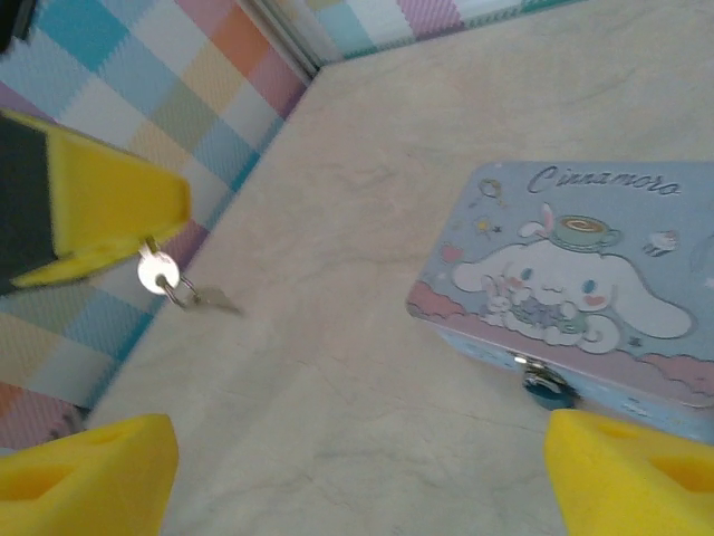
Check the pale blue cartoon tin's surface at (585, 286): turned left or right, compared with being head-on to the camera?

Left.

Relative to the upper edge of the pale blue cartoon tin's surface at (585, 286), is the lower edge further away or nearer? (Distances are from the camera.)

Nearer.

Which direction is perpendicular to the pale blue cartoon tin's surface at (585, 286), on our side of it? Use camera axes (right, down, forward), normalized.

x=-0.57, y=-0.49, z=-0.66

